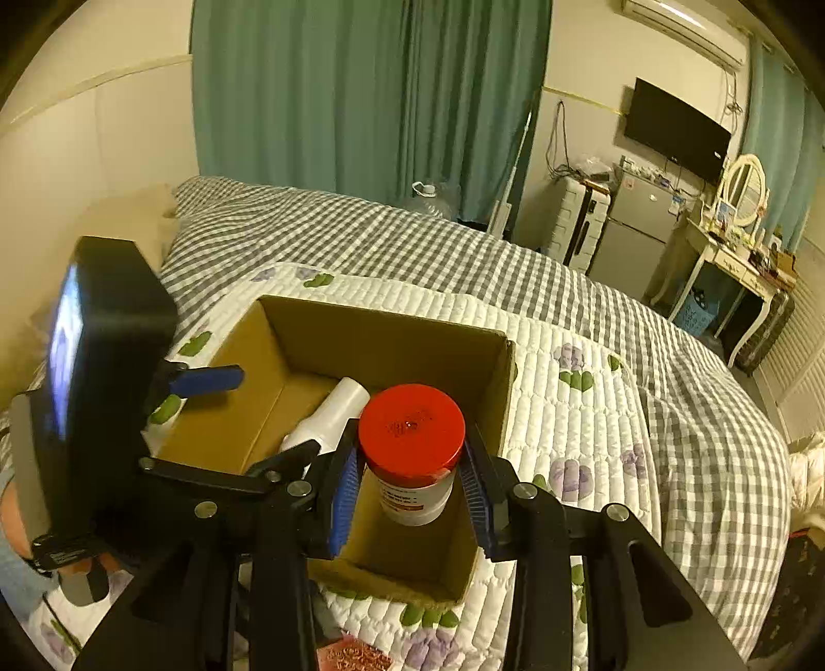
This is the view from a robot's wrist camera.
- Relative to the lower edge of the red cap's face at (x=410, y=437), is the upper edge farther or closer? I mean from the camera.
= Farther.
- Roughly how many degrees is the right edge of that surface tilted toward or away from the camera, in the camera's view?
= Toward by 2 degrees.
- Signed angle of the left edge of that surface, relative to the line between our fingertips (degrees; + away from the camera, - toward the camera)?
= 2
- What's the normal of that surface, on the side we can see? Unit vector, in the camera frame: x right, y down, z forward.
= [-0.03, -0.69, -0.72]
